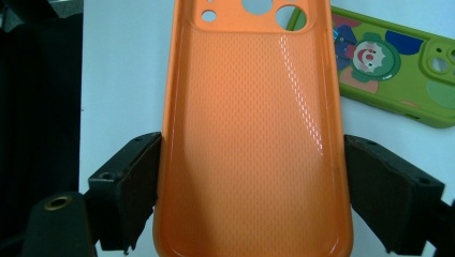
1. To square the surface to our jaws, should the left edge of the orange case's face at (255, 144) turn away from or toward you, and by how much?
Turn it away from me by 1°
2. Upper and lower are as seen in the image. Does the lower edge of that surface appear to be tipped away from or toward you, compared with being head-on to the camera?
Toward
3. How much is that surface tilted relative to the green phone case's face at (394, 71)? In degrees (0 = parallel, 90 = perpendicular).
4°
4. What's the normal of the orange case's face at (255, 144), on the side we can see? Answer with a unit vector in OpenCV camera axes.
[0.02, -0.27, -0.96]
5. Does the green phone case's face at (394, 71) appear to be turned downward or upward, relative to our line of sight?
Up
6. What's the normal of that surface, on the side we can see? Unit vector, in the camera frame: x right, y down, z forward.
[-0.05, -0.28, -0.96]
